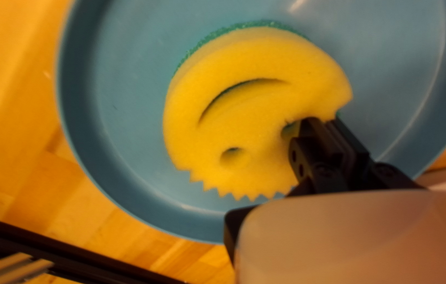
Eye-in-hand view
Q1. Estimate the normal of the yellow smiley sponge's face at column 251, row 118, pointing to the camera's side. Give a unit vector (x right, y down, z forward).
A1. (0.08, 0.59, -0.81)

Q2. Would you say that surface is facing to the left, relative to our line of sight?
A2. No

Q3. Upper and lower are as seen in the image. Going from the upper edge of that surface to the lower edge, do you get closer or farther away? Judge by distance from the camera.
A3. Farther away

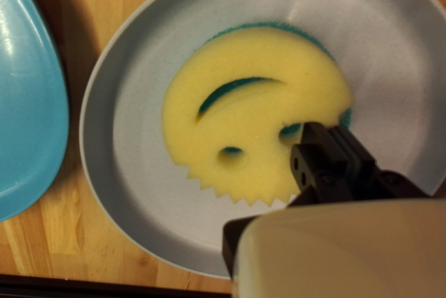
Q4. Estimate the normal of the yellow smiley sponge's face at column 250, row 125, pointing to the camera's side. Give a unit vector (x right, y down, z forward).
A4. (-0.02, 0.49, -0.87)

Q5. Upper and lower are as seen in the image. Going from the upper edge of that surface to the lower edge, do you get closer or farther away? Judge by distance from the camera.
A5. Farther away

